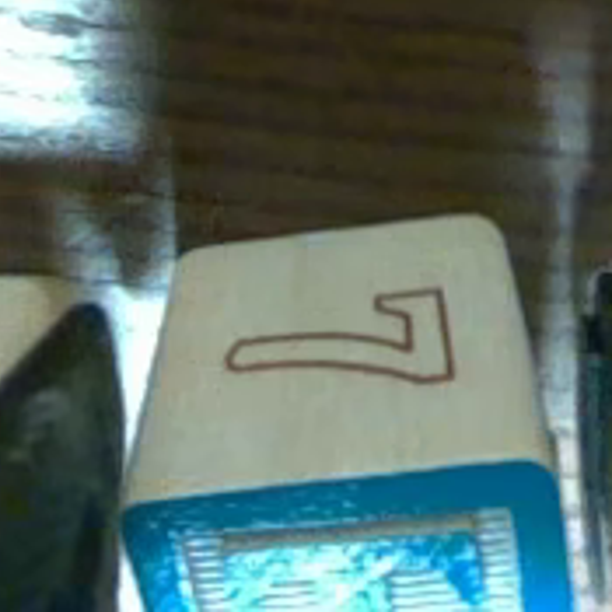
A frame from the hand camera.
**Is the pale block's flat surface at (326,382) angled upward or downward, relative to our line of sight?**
up

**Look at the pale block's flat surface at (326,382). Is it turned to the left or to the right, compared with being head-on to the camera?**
left

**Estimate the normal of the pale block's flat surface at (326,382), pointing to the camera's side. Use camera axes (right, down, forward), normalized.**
[-0.13, -0.81, -0.57]

